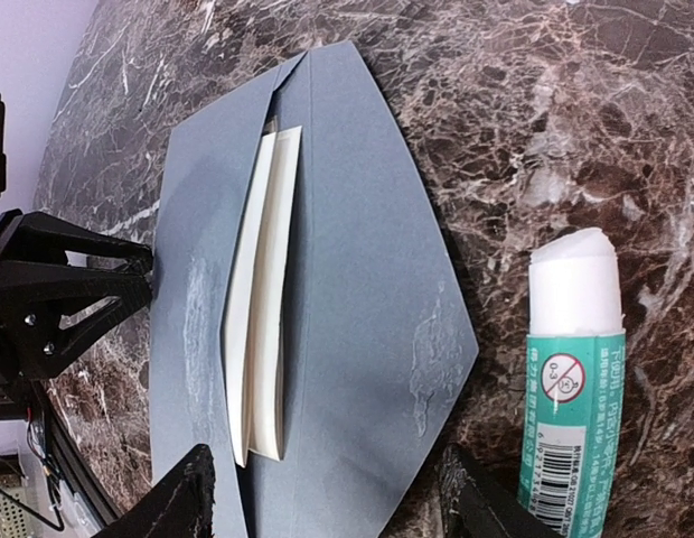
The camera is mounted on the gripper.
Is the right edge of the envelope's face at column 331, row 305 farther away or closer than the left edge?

Closer

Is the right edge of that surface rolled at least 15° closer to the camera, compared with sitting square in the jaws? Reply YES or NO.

YES

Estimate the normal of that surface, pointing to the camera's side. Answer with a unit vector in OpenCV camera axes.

(-0.52, -0.13, -0.84)

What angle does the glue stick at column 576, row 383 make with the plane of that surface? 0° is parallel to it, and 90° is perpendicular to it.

1°

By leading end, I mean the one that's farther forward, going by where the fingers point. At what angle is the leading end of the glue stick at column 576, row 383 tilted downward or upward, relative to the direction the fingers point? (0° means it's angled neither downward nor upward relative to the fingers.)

57° upward

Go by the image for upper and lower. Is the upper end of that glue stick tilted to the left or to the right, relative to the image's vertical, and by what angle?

4° to the right

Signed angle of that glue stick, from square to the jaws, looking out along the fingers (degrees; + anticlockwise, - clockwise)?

-2

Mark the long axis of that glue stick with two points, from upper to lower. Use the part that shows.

column 574, row 230 and column 554, row 536

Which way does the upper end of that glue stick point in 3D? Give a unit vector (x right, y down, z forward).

(0.01, -0.99, 0.13)

